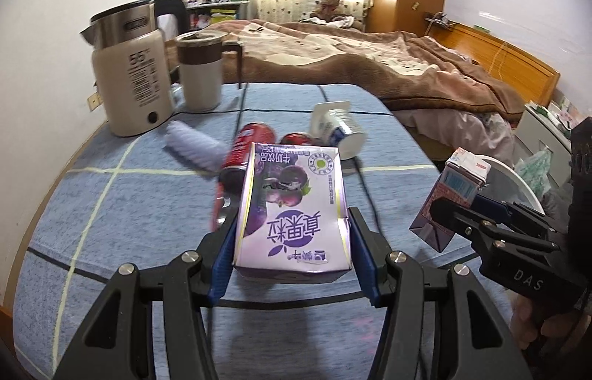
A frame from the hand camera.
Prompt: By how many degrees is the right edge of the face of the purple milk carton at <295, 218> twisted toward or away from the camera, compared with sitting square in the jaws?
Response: away by 5°

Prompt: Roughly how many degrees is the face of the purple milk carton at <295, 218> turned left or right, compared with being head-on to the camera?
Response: right by 7°

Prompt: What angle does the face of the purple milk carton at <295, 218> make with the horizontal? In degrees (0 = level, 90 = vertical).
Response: 10°

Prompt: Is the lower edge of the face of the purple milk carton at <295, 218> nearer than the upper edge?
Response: yes

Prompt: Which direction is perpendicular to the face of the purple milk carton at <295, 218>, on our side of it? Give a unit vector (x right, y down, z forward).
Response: x=0.11, y=-0.54, z=-0.84

